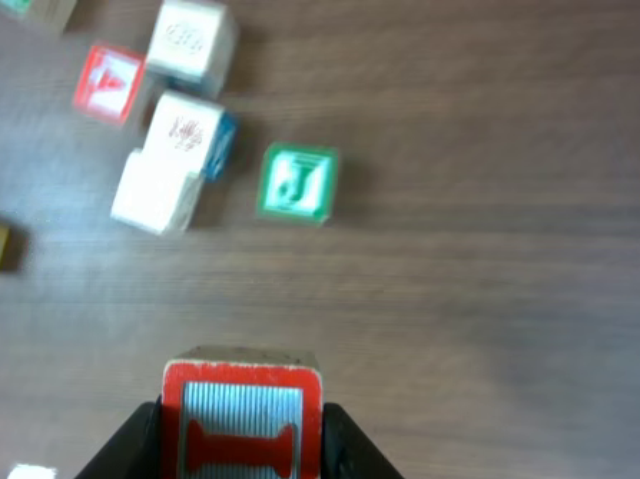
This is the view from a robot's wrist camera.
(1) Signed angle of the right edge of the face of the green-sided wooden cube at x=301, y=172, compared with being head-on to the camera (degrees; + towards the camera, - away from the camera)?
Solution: 5
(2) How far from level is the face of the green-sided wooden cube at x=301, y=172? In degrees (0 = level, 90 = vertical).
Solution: 2 degrees.
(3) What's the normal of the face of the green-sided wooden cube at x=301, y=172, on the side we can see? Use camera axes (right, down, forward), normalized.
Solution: [-0.05, 0.05, -1.00]
